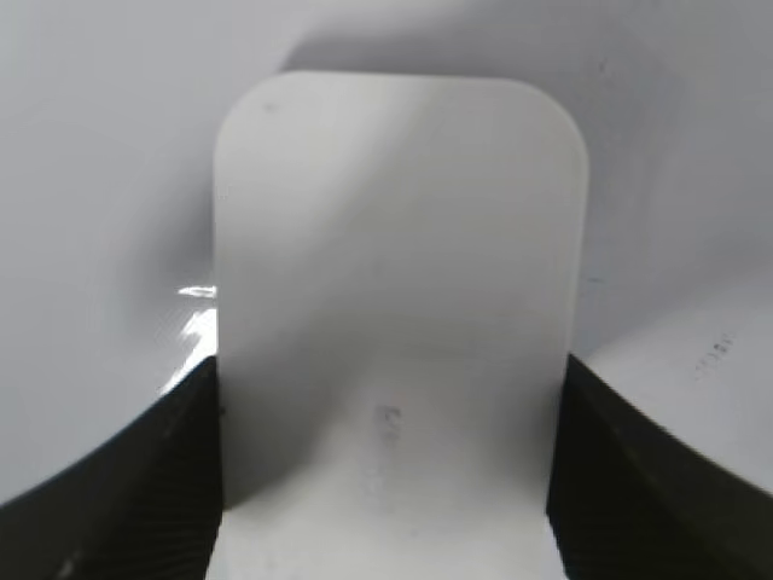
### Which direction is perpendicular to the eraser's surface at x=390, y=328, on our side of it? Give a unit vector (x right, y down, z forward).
[0.00, 0.22, -0.97]

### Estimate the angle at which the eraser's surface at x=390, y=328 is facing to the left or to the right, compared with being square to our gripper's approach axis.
1 deg left

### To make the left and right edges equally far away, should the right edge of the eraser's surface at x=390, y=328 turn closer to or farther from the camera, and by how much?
turn it 1 deg closer to the camera

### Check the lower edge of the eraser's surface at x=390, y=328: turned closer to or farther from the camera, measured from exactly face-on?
farther

